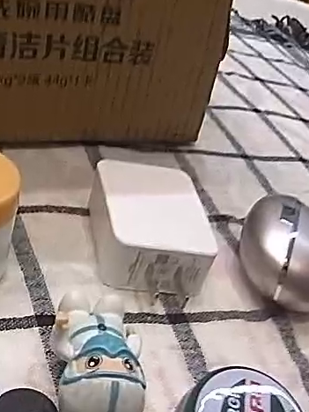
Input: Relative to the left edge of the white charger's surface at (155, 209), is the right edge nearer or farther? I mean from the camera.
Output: Farther
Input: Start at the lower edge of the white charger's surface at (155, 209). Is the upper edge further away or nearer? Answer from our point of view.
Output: Further away
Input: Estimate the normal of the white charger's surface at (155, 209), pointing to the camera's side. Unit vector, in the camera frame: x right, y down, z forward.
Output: x=0.29, y=-0.77, z=-0.57
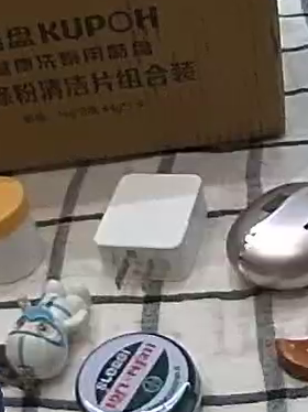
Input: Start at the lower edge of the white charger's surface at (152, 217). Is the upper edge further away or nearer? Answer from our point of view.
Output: Further away
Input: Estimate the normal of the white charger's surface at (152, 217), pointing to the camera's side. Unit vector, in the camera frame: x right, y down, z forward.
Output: x=-0.19, y=-0.75, z=-0.64
